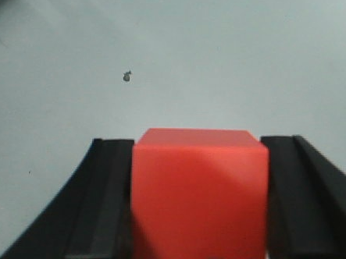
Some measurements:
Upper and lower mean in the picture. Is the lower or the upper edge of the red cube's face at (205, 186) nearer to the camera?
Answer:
Upper.
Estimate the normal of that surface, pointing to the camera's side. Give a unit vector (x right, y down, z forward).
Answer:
(-0.03, 0.17, -0.98)
